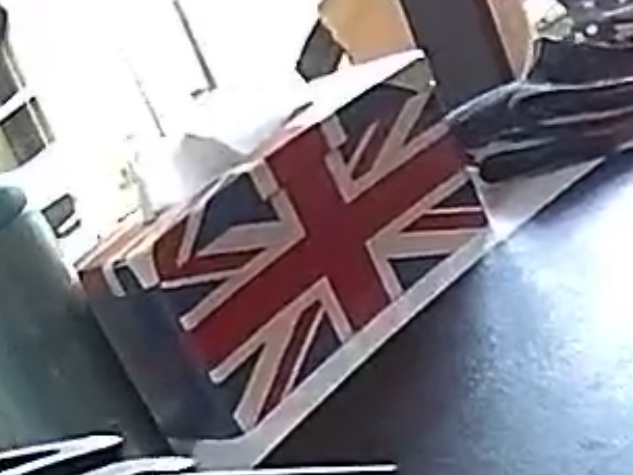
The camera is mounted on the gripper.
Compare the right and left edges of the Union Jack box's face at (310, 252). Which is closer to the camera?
the left edge
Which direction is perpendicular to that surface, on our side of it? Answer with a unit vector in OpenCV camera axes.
(0.53, -0.05, -0.85)
